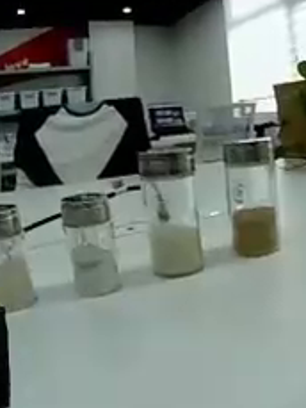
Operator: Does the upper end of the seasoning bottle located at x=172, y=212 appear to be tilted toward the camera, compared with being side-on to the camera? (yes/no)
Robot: Yes
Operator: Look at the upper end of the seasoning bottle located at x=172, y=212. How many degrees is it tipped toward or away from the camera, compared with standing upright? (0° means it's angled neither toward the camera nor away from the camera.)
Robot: 0°
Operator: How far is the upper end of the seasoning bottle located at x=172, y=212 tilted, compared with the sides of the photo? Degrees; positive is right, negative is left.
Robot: -7
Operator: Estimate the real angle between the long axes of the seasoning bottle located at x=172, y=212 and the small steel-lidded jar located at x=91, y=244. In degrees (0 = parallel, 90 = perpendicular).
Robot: 2°
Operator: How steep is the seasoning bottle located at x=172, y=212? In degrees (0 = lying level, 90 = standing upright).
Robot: 89°
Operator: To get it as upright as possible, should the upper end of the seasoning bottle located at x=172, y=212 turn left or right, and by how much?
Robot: Turn it right by 1°
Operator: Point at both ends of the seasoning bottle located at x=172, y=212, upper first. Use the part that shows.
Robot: x=165, y=149 and x=180, y=275
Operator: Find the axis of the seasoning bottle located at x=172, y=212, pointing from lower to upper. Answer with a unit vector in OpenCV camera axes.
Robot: (-0.11, -0.97, -0.21)
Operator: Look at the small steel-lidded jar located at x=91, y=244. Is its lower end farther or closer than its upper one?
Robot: Farther
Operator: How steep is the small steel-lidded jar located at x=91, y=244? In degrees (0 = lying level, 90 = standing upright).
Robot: 87°
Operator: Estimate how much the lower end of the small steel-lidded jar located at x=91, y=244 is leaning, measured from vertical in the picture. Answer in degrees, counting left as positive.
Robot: -11
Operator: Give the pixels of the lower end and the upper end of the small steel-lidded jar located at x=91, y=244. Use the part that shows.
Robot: x=102, y=295 and x=82, y=193
